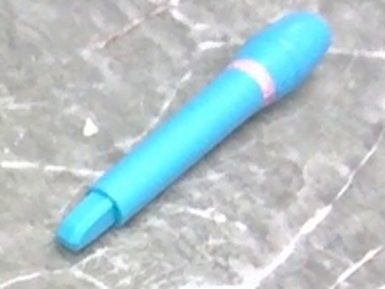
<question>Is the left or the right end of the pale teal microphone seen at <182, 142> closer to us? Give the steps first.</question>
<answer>Ends: left <61, 244>; right <326, 21>
Axis, right to left (right, down, forward): x=-0.61, y=0.55, z=-0.57
Result: left</answer>
